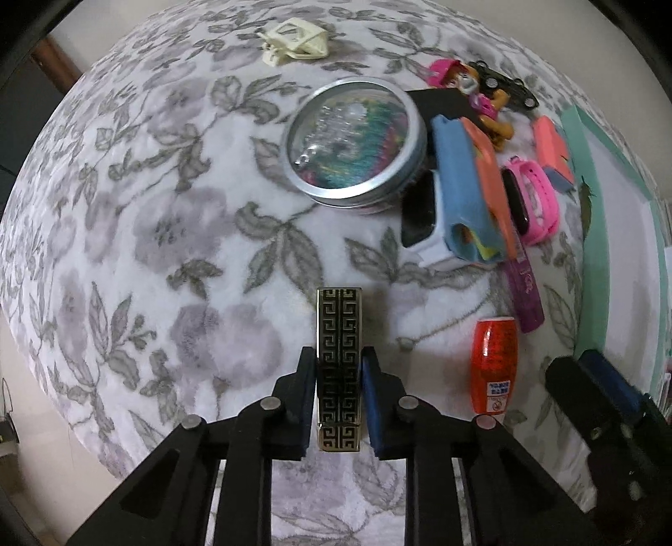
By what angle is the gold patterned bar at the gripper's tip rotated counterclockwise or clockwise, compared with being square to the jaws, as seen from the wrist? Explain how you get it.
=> Ends: upper column 340, row 287; lower column 337, row 451
Axis, lower to upper (right, down, forward): x=0.01, y=-0.99, z=0.15
Fingers: x=-0.02, y=-0.20, z=0.98
Result: clockwise by 1 deg
